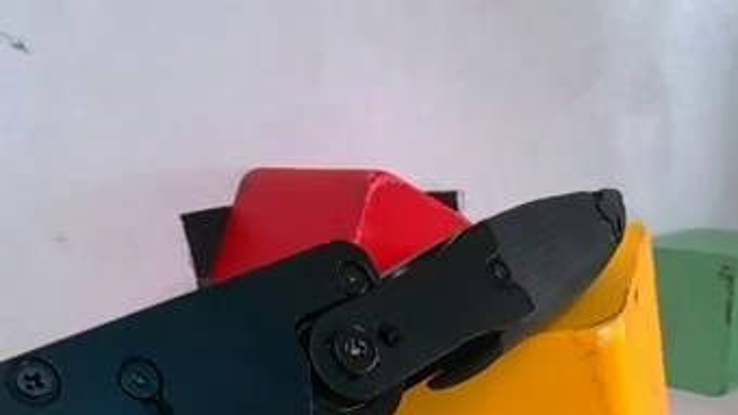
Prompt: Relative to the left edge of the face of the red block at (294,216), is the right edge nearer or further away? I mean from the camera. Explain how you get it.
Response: Normal (right, down, forward): (-0.73, -0.37, -0.58)
Result: nearer

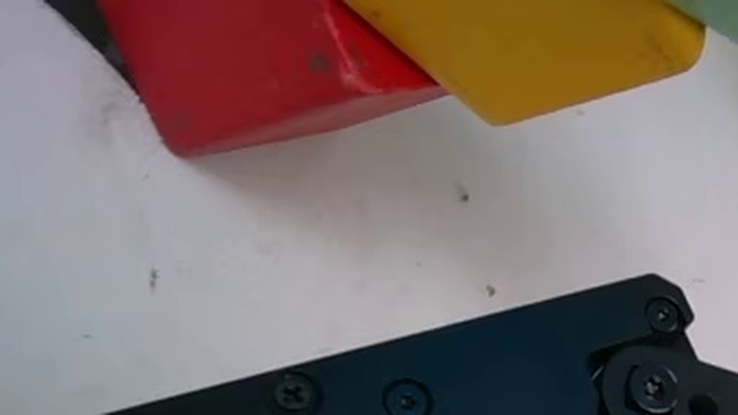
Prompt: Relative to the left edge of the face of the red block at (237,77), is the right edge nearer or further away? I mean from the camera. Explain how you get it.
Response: Normal (right, down, forward): (-0.63, 0.28, -0.72)
Result: nearer

